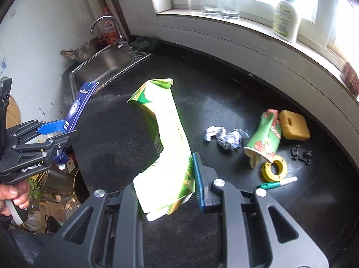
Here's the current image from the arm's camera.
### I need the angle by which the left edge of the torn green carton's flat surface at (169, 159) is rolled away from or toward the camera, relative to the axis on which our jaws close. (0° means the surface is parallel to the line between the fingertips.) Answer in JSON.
{"direction": "toward", "degrees": 33}

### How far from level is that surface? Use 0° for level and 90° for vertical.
42°

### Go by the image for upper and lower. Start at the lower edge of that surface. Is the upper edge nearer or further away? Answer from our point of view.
further away

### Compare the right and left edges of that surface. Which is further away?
the right edge

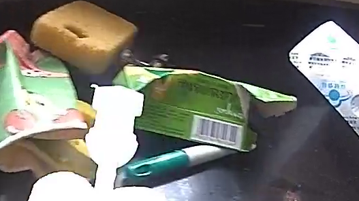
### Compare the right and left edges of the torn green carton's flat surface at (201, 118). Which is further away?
the right edge

